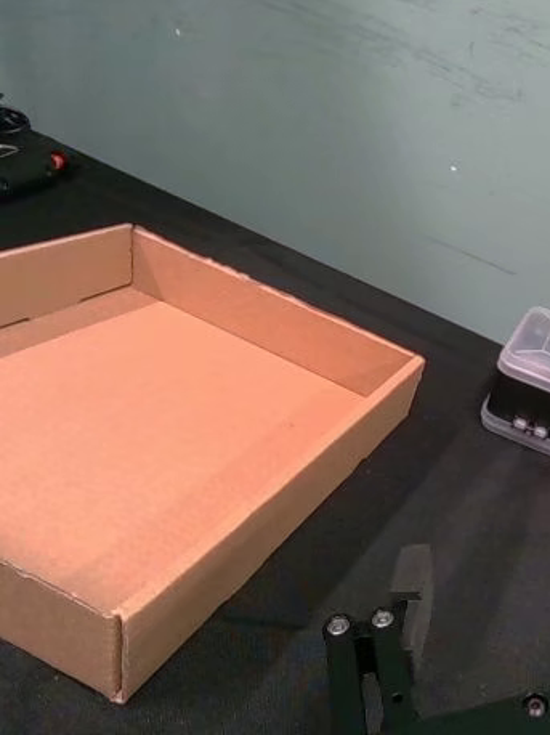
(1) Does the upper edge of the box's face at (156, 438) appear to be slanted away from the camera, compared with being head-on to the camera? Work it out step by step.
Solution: Normal (right, down, forward): x=0.13, y=-0.83, z=-0.55
Result: yes
